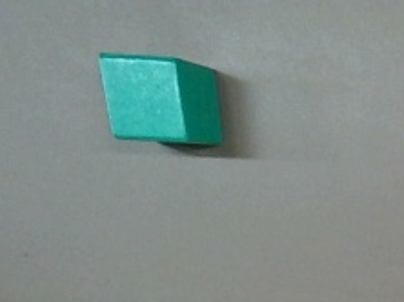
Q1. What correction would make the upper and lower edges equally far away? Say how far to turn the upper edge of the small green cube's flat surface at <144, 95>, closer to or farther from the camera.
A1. turn it 5° closer to the camera

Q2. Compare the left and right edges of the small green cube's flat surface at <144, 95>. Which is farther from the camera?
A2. left

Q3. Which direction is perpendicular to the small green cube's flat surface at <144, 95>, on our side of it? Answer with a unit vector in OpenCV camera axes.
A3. x=-0.43, y=-0.02, z=-0.90

